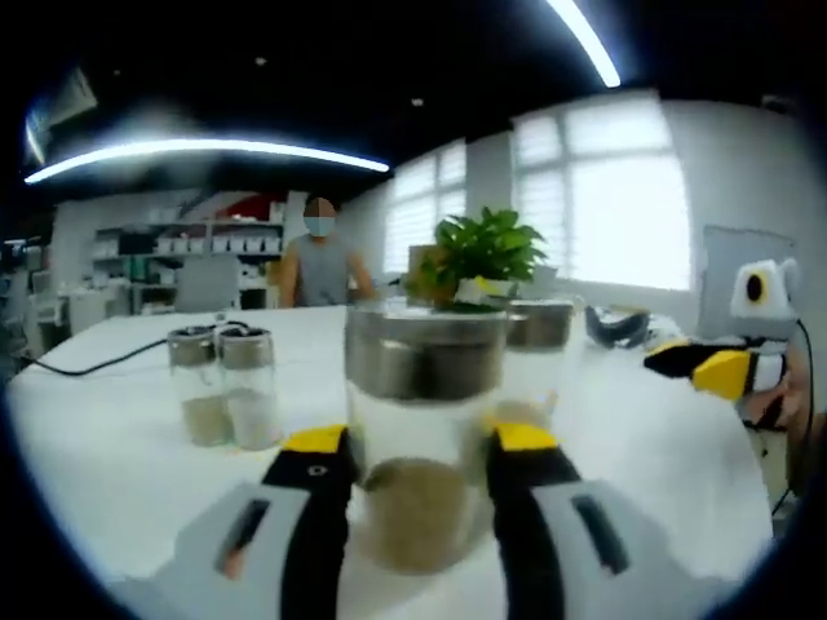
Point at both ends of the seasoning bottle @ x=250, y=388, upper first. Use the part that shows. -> x=243, y=326 and x=262, y=449
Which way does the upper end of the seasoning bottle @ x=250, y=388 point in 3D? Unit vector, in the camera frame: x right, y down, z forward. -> x=0.03, y=-1.00, z=-0.09
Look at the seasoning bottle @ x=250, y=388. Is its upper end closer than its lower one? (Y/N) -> Y
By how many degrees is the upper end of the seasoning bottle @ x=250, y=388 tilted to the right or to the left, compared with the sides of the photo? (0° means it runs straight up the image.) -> 9 degrees left
